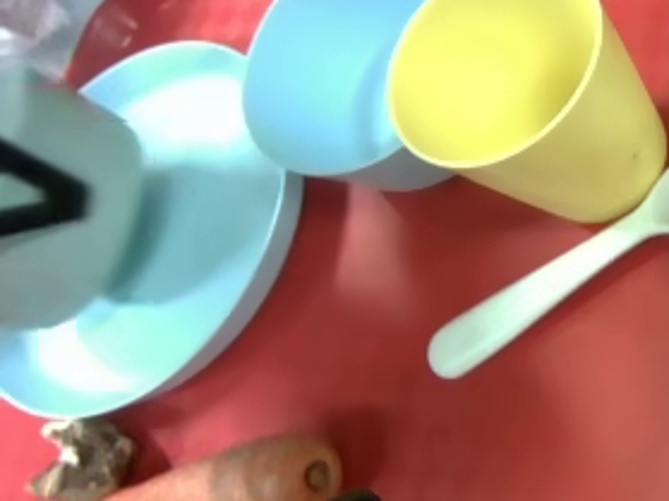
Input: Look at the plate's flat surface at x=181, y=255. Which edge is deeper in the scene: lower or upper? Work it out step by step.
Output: Normal (right, down, forward): (-0.67, -0.29, -0.69)
Result: upper
